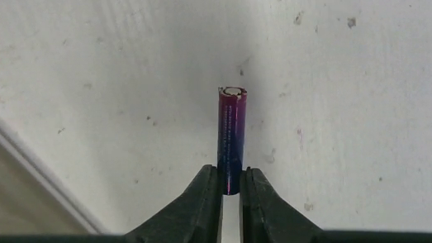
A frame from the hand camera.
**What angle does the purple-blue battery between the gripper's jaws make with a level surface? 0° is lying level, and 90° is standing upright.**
4°.

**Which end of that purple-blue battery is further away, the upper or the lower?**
The lower end.

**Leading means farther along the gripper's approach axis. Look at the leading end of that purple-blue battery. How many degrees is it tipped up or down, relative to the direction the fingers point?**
Up by 62°.

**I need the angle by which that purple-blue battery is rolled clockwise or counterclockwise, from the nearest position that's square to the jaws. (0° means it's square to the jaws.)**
Clockwise by 1°.

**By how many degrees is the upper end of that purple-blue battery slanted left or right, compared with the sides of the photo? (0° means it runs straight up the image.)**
Right by 1°.

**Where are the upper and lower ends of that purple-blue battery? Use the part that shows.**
232,87 and 230,194

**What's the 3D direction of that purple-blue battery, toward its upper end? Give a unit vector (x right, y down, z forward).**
(0.00, -0.94, -0.35)

